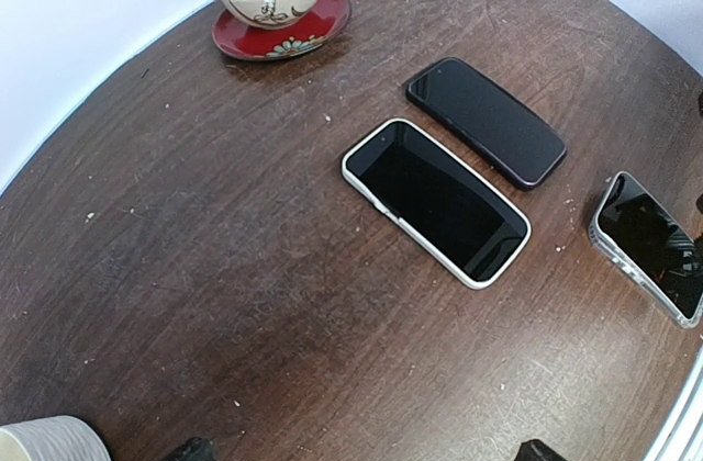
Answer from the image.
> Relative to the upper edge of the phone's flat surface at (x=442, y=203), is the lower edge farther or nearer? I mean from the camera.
Nearer.
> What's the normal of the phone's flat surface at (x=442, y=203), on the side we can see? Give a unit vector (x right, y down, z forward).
(-0.04, -0.36, -0.93)
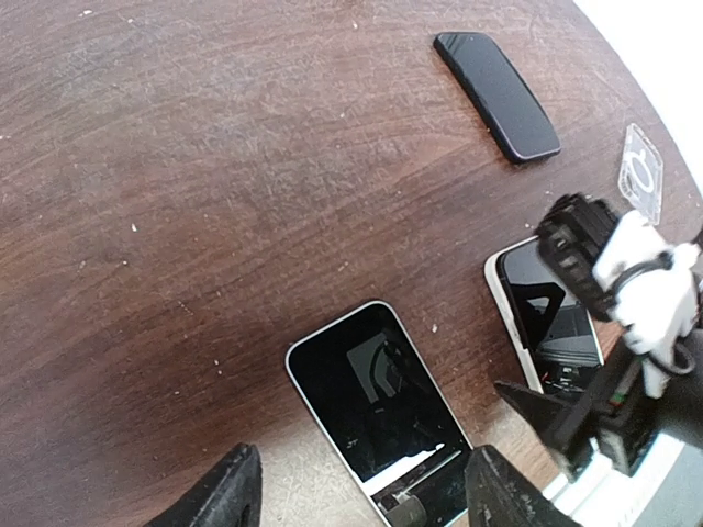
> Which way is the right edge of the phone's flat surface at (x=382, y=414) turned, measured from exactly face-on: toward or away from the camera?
Away.
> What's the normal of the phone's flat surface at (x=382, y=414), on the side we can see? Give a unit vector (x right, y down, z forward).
(0.24, -0.28, -0.93)
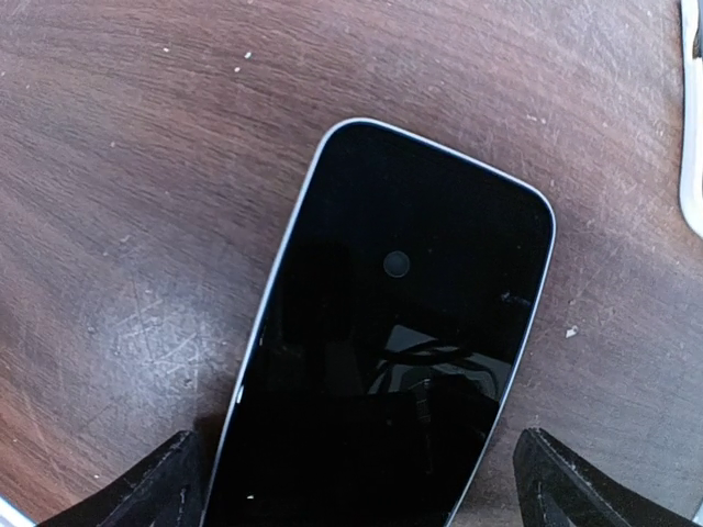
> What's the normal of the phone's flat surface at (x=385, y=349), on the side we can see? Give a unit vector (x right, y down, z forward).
(0.06, 0.00, -1.00)
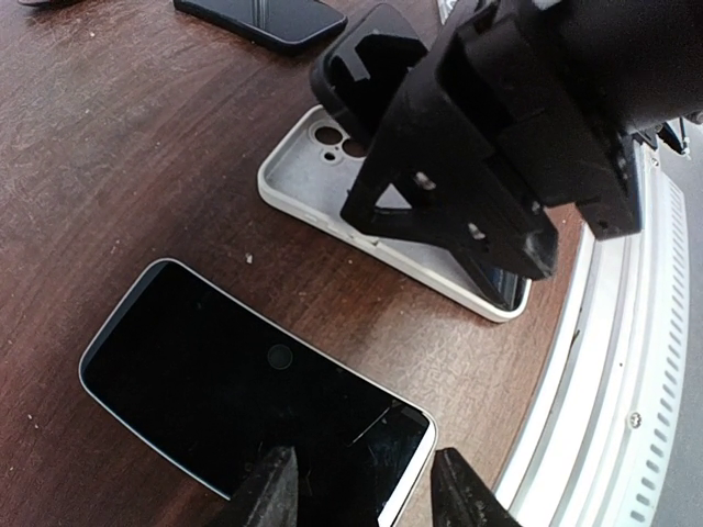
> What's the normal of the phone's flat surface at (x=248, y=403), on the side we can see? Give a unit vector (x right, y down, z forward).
(0.17, -0.42, -0.89)
